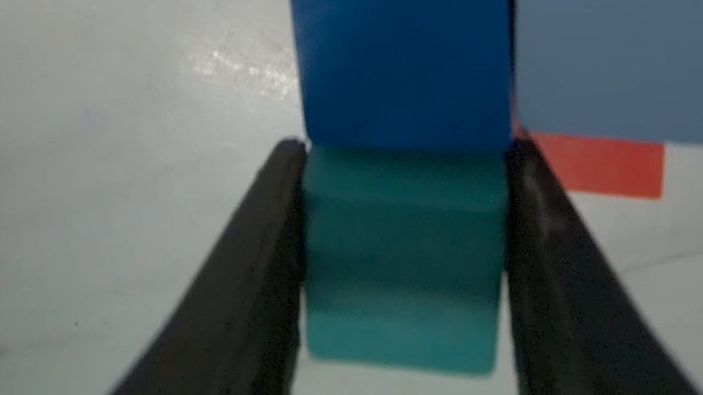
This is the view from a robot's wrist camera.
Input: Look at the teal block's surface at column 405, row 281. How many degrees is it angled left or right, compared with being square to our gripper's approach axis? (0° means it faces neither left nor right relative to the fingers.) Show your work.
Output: Normal (right, down, forward): x=-0.17, y=0.64, z=-0.75
Fingers: x=0.04, y=-0.83, z=0.55
Result: left by 7 degrees
